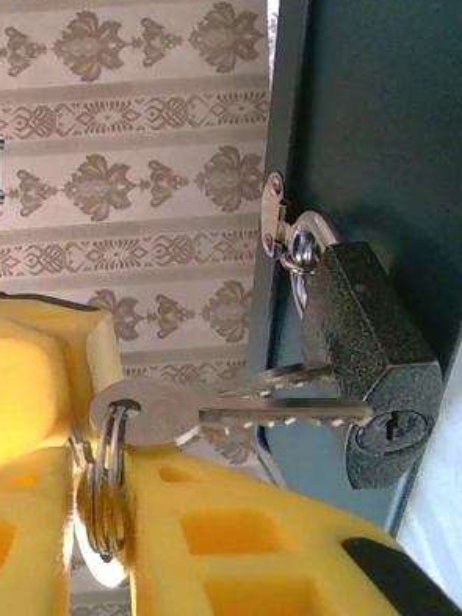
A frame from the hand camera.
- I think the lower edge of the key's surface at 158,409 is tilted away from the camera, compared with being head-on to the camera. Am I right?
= Nope
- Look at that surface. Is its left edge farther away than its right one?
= Nope
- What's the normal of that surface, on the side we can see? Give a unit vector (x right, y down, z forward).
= x=0.40, y=-0.80, z=-0.46
